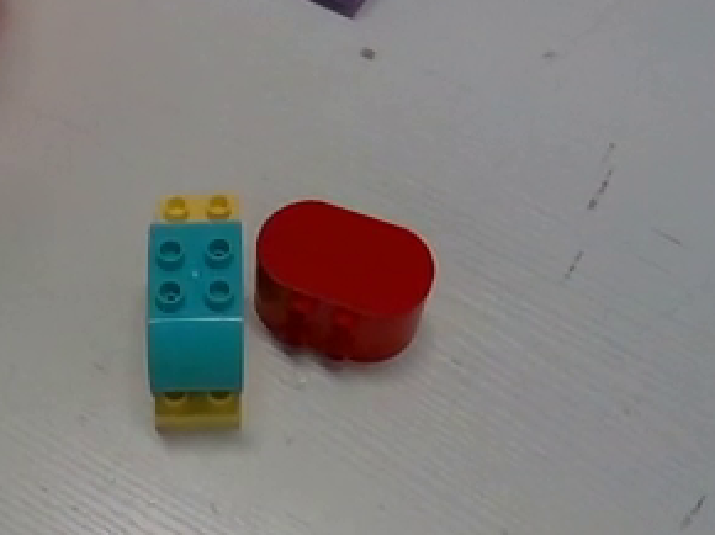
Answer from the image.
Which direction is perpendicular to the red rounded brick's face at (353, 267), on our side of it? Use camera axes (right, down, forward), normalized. (0.10, -0.56, -0.82)
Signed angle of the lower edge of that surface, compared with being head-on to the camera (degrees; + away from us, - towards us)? -34
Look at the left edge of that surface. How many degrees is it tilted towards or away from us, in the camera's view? Towards by 7°
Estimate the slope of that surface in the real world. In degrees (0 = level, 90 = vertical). 1°
